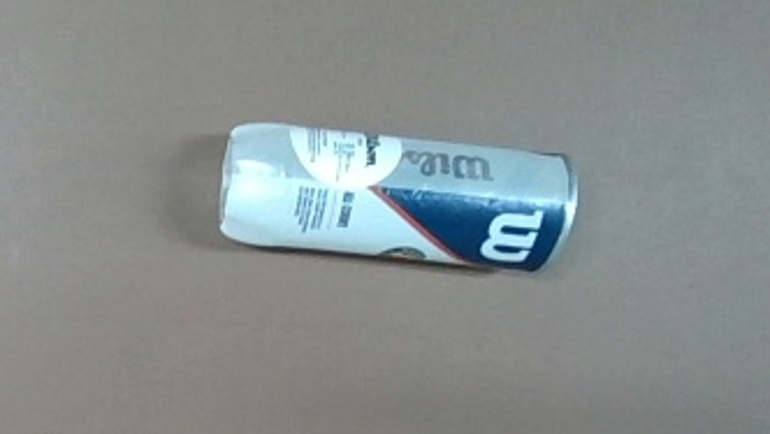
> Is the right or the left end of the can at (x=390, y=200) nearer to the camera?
The left end.
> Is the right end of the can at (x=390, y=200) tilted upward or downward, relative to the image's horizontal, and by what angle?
Downward by 8 deg.
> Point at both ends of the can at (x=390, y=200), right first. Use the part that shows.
(x=573, y=224) and (x=220, y=177)
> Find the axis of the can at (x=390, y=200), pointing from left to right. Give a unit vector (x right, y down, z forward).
x=0.96, y=0.15, z=0.24
